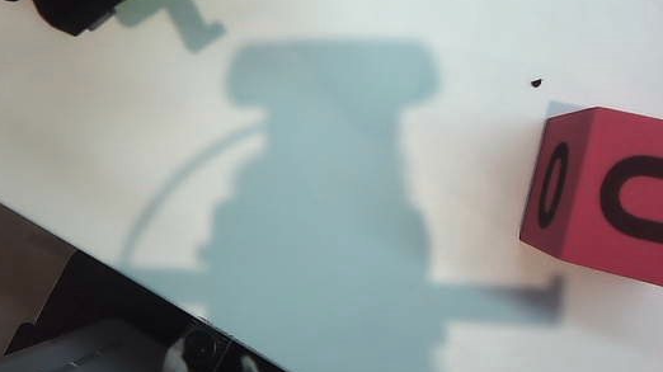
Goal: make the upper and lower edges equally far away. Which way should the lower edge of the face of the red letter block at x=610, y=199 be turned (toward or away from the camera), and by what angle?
turn it 3° toward the camera
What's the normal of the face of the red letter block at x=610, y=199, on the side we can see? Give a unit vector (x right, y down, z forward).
x=-0.07, y=0.03, z=-1.00
